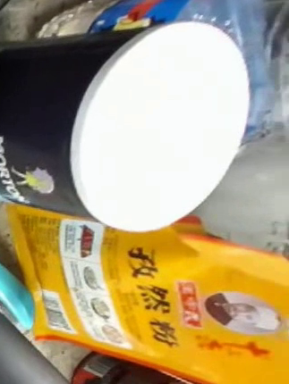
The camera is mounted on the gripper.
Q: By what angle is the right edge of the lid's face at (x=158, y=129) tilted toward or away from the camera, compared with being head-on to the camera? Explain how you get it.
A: Normal (right, down, forward): [0.70, 0.17, -0.70]
Result: away from the camera by 45 deg
